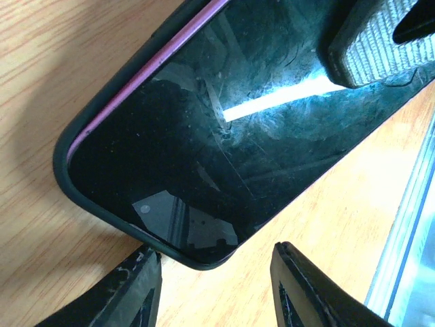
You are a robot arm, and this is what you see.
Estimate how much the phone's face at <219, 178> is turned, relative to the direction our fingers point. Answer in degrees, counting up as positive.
4

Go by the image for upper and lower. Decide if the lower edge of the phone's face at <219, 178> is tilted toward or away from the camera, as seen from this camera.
Away from the camera

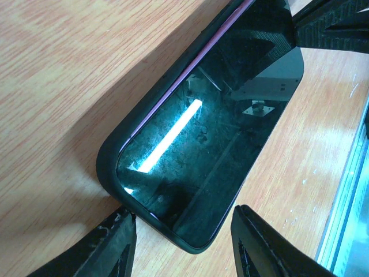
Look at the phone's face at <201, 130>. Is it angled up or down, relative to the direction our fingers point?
Up

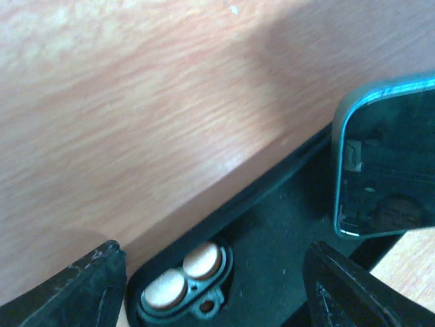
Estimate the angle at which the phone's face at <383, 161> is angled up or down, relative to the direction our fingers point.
12 degrees down

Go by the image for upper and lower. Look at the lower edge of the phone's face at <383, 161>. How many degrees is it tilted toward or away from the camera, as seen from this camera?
40 degrees away from the camera

